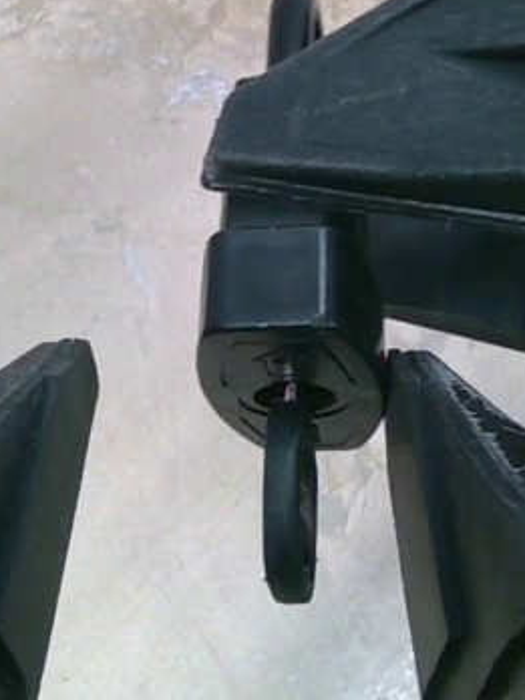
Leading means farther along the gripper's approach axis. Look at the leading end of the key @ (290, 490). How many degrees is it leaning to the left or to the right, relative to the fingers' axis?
to the left by 1 degree
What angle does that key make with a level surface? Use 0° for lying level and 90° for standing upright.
8 degrees
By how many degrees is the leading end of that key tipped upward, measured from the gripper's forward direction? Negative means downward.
23
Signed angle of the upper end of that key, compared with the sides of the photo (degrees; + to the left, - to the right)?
1
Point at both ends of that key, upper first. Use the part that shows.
(288, 383) and (291, 604)
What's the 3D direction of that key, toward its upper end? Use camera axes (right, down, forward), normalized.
[-0.01, -0.98, 0.18]
